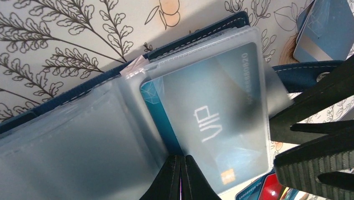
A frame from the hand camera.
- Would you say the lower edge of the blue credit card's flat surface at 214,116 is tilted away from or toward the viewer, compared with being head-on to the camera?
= away from the viewer
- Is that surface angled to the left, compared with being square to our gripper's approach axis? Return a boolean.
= false
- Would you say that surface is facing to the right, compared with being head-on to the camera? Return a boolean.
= true
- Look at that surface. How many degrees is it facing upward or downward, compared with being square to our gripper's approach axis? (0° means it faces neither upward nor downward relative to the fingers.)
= upward by 1°
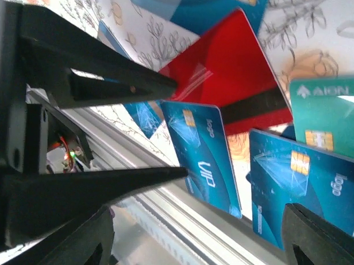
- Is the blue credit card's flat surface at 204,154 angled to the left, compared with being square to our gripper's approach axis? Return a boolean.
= true
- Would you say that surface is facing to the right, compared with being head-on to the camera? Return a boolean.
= false
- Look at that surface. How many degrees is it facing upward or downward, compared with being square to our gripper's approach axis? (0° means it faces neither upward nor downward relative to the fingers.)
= downward by 11°
